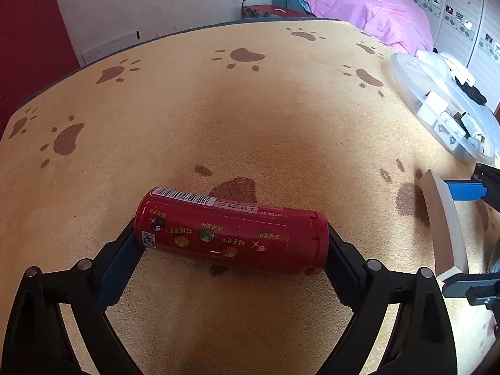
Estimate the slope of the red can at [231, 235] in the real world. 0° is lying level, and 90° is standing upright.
1°
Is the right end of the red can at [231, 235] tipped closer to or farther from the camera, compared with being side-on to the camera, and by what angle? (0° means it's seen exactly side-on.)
3° closer to the camera
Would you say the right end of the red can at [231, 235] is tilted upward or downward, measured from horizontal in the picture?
downward
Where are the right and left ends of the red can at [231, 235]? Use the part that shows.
[328, 250] and [137, 209]
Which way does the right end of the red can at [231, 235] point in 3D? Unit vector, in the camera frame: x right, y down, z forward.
[0.98, 0.20, -0.01]
